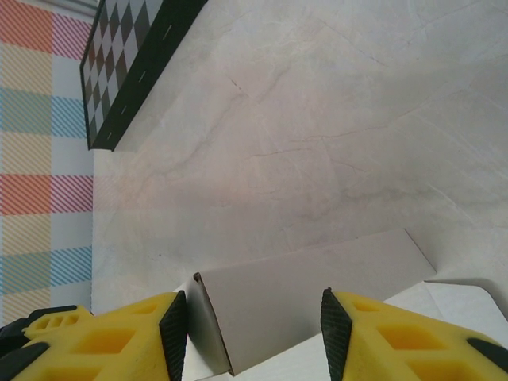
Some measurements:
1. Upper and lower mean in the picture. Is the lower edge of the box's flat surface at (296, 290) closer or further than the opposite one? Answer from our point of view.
closer
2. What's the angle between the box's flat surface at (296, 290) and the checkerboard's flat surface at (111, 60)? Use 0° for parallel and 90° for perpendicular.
89 degrees
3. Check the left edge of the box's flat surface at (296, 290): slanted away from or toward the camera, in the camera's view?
toward the camera
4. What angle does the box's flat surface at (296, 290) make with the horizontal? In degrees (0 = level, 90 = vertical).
89 degrees
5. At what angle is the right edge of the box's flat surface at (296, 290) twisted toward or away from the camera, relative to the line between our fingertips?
away from the camera by 30 degrees
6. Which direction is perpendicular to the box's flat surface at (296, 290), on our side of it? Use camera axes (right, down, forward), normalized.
(0.49, -0.61, -0.62)
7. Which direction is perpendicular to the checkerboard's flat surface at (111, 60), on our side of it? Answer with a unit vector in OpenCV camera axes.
(-0.76, 0.01, -0.65)
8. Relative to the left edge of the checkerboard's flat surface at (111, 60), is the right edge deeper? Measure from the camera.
no
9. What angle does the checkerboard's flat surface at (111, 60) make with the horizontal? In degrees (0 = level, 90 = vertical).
0 degrees
